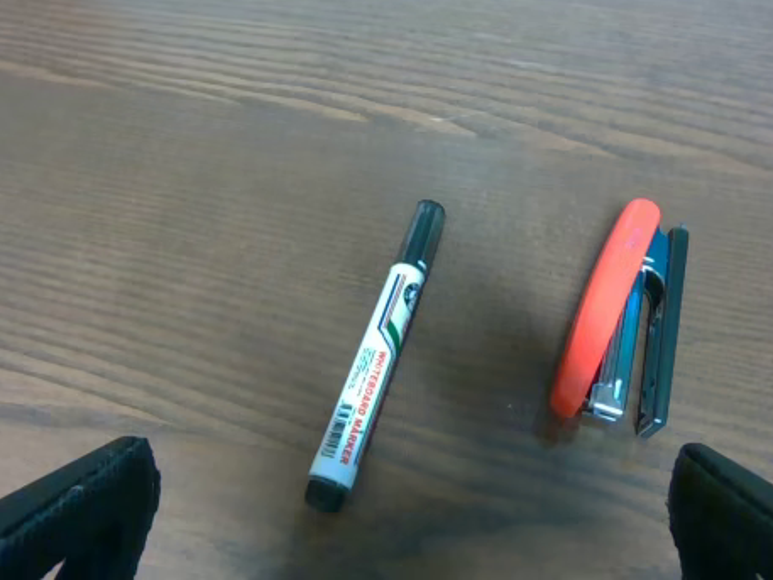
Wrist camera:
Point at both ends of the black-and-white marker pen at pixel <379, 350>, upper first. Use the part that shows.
<435, 202> and <318, 509>
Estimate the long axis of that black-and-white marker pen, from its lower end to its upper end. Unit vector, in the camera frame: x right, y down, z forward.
[0.32, -0.81, 0.50]
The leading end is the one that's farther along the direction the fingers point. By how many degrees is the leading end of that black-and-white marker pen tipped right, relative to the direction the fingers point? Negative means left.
20
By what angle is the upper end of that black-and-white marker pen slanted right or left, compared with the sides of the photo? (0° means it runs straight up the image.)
21 degrees right.
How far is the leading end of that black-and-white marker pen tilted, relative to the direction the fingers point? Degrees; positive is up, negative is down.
30
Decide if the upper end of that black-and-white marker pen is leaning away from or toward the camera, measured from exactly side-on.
Away.
